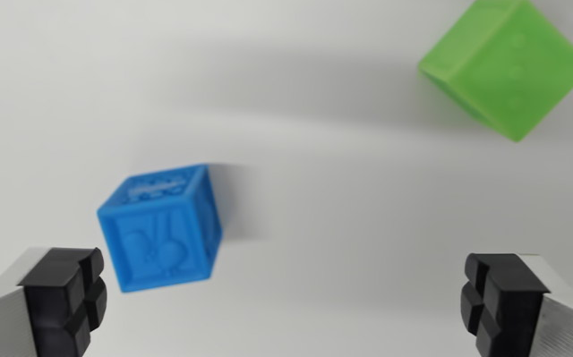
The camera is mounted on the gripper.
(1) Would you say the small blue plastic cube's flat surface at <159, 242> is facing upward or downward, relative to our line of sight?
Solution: down
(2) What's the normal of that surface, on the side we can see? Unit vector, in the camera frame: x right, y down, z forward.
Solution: x=-0.02, y=0.30, z=-0.95
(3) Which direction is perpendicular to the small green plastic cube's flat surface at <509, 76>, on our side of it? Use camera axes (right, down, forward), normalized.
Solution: x=-0.03, y=0.32, z=-0.95
